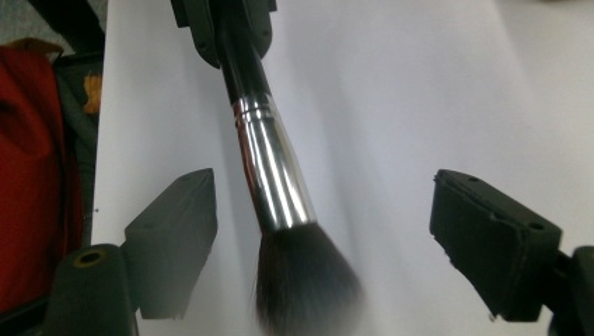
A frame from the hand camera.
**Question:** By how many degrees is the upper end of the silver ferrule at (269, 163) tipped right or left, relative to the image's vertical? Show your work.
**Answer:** Ends: upper (247, 96); lower (291, 229)
Result: Left by 18°

